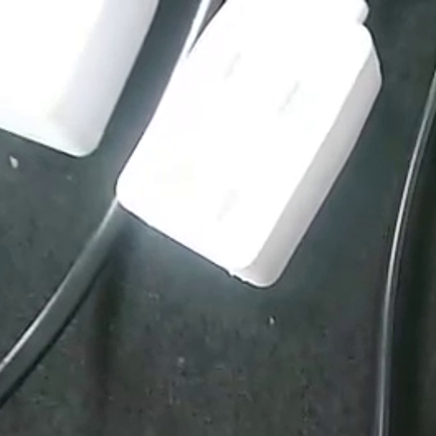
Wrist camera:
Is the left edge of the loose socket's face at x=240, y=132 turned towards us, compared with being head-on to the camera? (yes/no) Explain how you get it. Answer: Normal (right, down, forward): (-0.25, -0.20, -0.95)
Result: no
